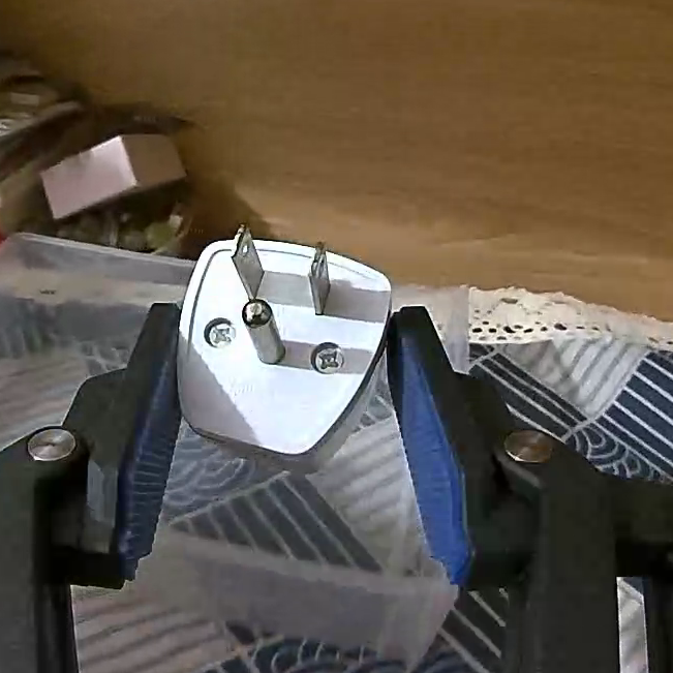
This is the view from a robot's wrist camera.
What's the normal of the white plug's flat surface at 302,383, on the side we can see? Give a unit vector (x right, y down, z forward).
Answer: (0.07, -0.24, -0.97)
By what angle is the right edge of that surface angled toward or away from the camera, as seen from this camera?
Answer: Away from the camera by 1 deg
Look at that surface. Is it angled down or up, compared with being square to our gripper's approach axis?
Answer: Up
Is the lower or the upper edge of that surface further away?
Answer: The upper edge
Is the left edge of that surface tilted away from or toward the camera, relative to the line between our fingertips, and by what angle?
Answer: Away from the camera by 1 deg
